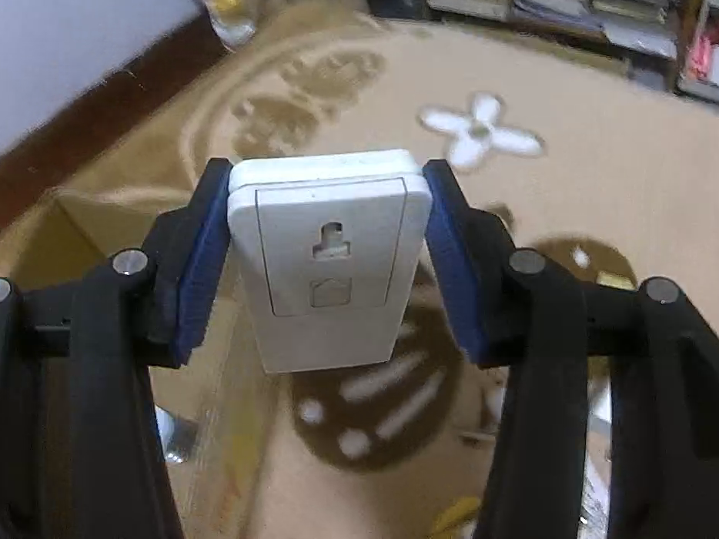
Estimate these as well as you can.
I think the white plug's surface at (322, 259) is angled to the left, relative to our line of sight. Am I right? no
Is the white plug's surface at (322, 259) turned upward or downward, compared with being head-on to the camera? downward
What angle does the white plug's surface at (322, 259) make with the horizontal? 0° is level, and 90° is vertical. 78 deg
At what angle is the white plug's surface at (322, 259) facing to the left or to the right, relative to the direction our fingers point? to the right by 7 deg
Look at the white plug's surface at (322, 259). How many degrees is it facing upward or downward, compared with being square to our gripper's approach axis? downward by 8 deg
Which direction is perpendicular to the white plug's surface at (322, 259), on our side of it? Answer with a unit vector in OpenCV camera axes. [0.17, 0.75, -0.63]
